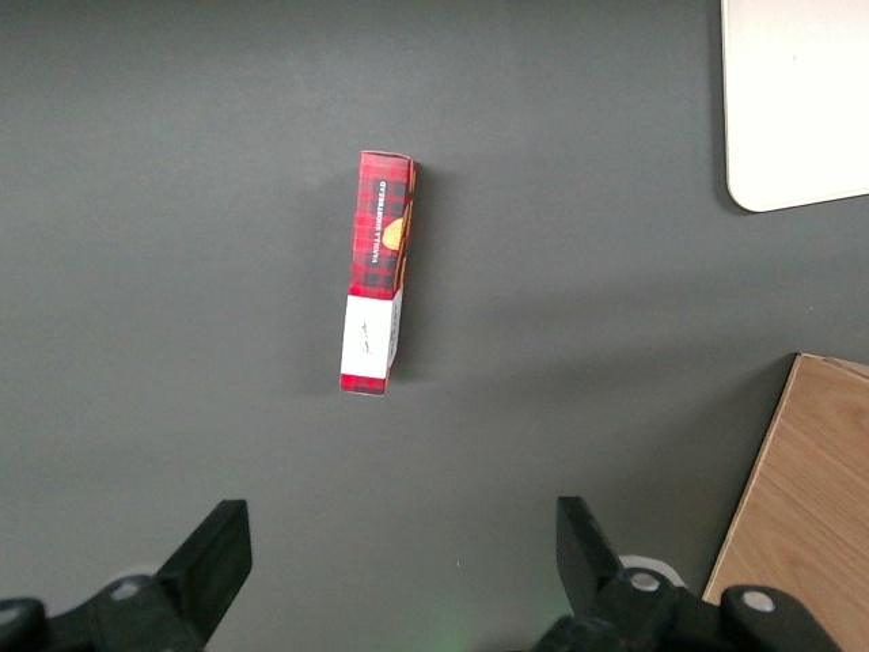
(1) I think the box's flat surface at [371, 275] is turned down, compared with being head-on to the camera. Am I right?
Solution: yes
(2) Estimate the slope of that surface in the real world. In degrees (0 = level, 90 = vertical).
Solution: 4°
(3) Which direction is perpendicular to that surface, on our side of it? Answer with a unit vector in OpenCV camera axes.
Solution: (0.04, 0.25, -0.97)
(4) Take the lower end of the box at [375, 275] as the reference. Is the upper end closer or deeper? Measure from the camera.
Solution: closer
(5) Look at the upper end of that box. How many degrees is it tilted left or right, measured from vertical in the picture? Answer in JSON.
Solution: {"direction": "right", "degrees": 5}
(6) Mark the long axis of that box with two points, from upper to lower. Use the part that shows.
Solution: [387, 153] and [365, 394]
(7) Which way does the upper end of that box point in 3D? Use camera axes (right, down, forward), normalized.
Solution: (0.12, -0.96, -0.25)
